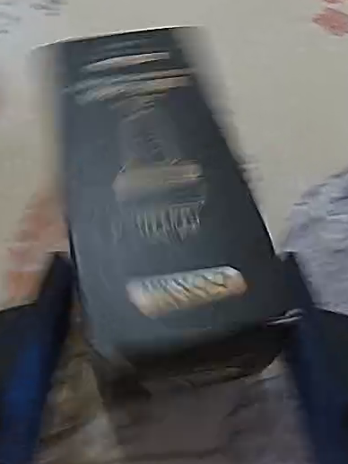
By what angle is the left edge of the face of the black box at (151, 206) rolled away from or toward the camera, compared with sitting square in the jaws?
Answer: 1 degree toward
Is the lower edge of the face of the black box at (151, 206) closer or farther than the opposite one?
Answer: Closer
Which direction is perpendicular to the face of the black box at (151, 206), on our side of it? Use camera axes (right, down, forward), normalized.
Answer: (0.02, -0.51, -0.86)
